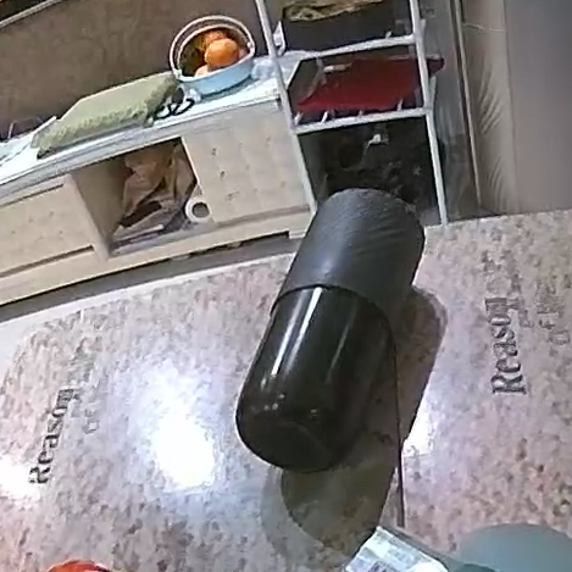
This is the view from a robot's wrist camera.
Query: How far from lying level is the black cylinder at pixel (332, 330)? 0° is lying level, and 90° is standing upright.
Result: 8°
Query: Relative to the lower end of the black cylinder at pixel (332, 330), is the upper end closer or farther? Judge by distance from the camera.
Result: Farther
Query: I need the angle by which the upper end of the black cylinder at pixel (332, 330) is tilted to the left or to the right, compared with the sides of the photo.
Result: 20° to the right
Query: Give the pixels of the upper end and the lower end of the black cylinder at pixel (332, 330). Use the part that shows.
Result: (384, 193) and (286, 469)
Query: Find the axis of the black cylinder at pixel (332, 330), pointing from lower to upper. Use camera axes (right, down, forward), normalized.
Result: (0.30, -0.75, 0.60)
